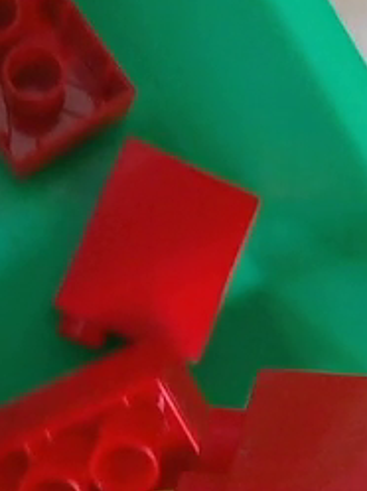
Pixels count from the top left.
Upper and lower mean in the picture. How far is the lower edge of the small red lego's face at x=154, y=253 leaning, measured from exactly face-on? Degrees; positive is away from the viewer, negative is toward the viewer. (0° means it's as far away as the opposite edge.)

-7

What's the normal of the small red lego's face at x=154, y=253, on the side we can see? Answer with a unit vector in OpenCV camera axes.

(0.14, -0.12, -0.98)

